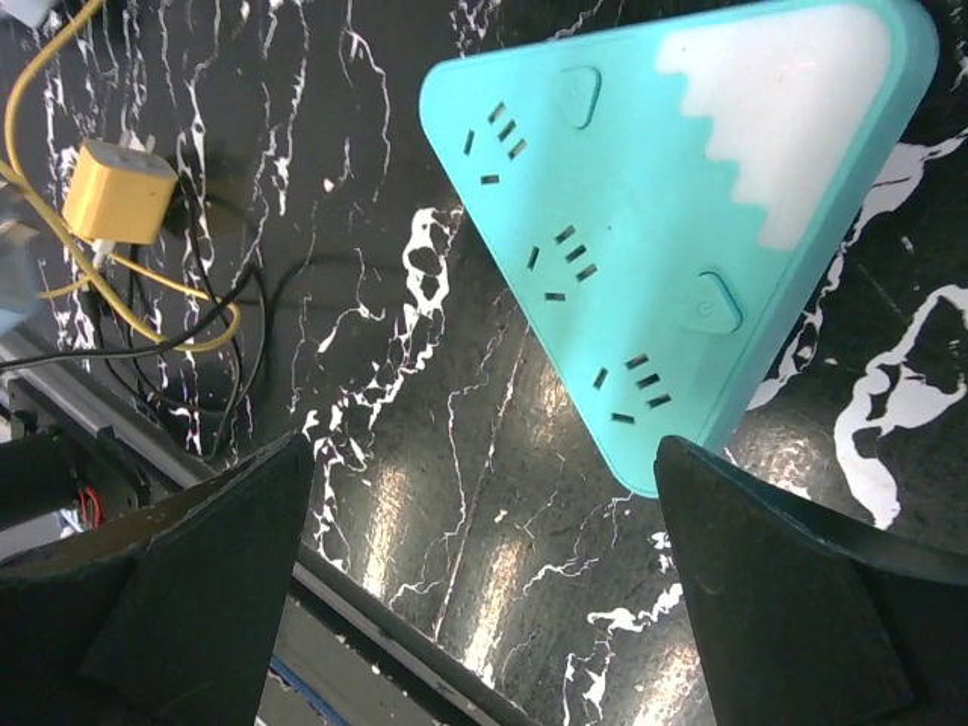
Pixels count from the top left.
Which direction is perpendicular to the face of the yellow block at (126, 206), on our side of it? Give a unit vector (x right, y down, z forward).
x=0.65, y=0.67, z=-0.35
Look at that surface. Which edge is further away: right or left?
The right edge.
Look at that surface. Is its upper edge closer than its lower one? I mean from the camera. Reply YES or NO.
YES
